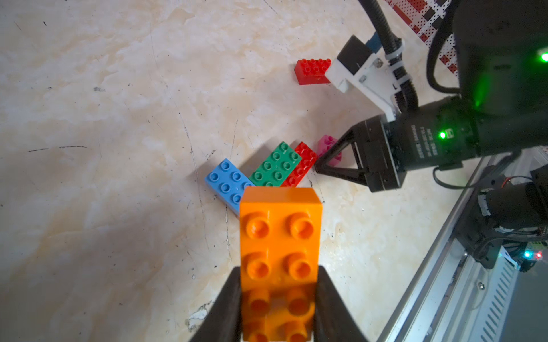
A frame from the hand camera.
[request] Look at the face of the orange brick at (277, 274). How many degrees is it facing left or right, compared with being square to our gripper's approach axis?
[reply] 0 deg
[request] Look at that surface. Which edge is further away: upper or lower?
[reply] Lower
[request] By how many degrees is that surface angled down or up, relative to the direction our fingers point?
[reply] Up by 22 deg
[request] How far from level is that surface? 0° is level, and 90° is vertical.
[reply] 30 deg
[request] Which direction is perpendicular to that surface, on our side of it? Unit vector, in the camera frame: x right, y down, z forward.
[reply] x=-0.01, y=0.10, z=-0.99
